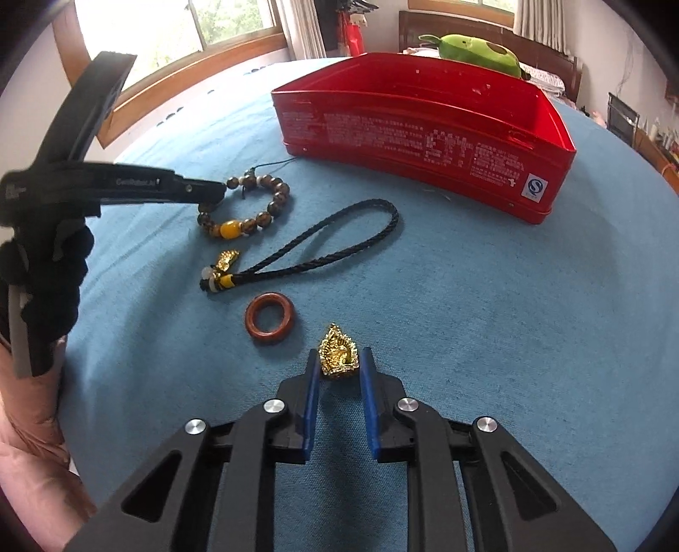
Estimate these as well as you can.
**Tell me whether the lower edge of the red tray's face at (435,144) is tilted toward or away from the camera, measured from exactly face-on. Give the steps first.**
Normal (right, down, forward): [-0.49, 0.75, -0.45]
Result: Away

